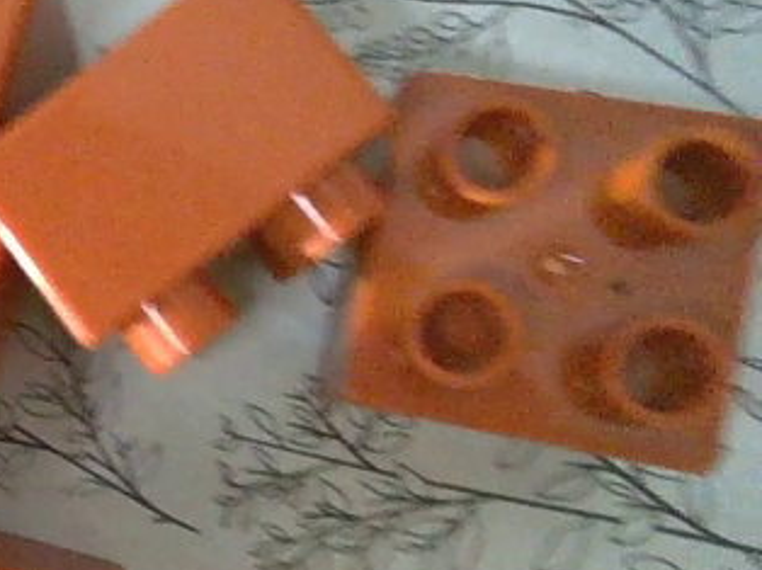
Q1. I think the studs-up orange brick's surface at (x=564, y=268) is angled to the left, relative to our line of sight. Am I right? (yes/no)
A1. no

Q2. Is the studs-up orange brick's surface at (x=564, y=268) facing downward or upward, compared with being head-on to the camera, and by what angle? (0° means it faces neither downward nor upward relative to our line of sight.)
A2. 5 degrees up

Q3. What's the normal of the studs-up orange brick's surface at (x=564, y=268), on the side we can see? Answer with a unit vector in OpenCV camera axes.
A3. [0.24, -0.07, -0.97]

